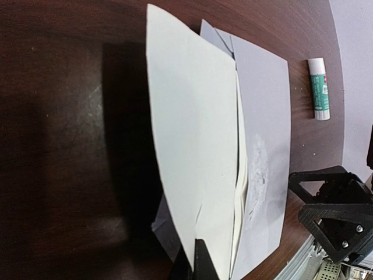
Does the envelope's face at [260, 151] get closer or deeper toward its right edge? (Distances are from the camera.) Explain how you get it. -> Normal (right, down, forward): [0.61, 0.06, -0.79]
Result: Deeper.
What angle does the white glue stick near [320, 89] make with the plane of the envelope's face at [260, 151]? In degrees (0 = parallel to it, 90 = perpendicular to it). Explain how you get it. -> Ends: upper [315, 58]; lower [322, 120]
Axis, lower to upper (right, down, forward): [-0.22, -0.95, -0.24]
Other normal: [0.61, 0.06, -0.79]
Result: 0°.
